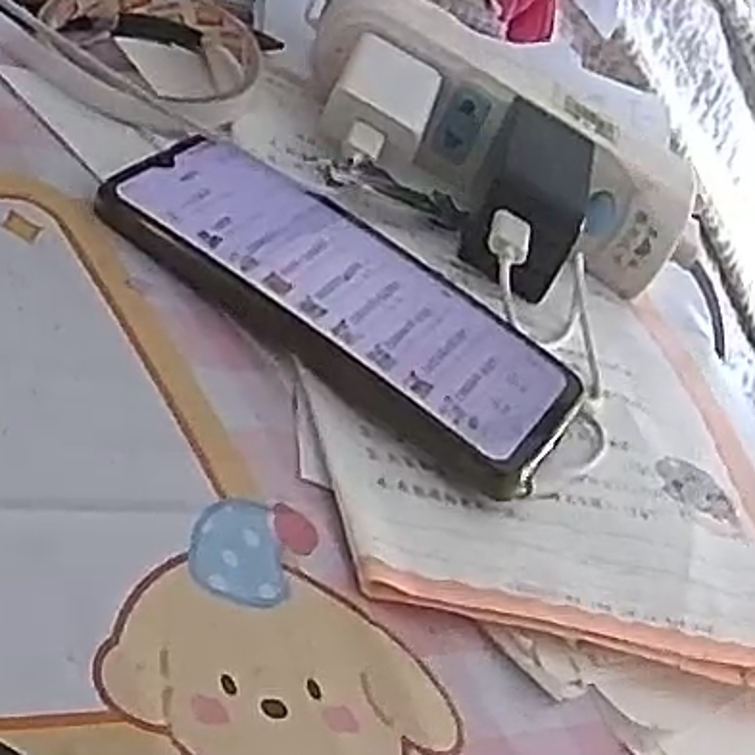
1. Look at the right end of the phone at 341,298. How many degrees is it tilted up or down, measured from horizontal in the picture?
Down by 34 degrees
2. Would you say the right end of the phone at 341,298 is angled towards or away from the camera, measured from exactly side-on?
Towards
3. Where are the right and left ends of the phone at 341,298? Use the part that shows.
554,452 and 119,155
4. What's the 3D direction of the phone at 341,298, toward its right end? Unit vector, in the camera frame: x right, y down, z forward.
x=0.82, y=0.54, z=-0.18
